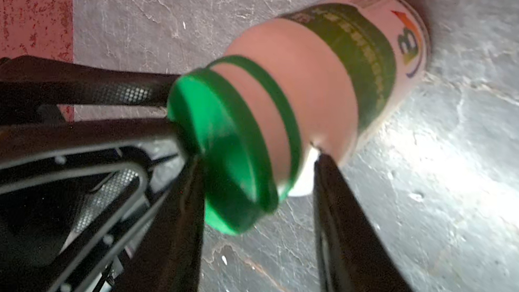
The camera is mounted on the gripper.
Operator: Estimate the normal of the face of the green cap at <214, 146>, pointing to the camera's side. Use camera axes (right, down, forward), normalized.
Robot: [-0.68, 0.29, -0.67]
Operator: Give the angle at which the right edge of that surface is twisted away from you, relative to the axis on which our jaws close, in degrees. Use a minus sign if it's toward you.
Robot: -44
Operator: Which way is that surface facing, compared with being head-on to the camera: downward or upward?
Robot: Downward
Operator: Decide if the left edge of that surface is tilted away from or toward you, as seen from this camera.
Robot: Away from me
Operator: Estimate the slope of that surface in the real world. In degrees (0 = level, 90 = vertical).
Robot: 7 deg
